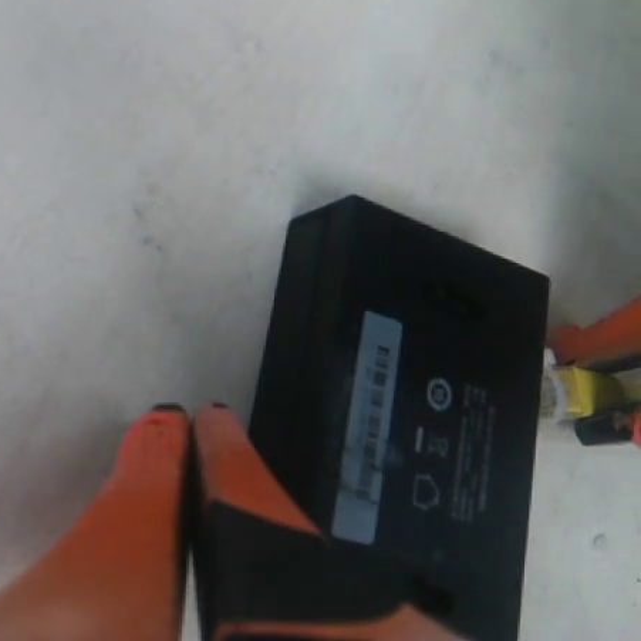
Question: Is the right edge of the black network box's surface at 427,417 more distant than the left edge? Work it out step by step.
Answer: Normal (right, down, forward): x=0.58, y=-0.10, z=-0.81
Result: Yes.

